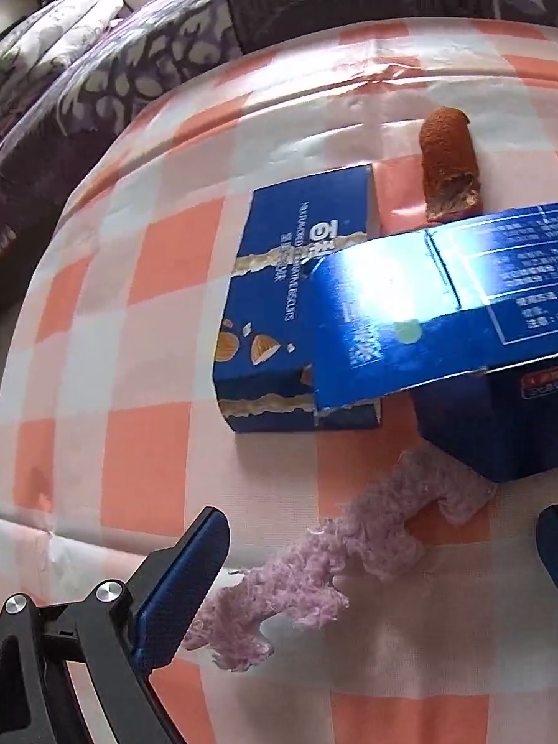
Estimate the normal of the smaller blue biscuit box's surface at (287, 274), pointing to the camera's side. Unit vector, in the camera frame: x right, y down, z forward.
[-0.43, -0.36, -0.82]
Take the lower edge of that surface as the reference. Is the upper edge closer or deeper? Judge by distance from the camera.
Deeper.
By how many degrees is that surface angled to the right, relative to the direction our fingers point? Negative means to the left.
-13
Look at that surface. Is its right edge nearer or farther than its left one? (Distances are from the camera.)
Nearer.
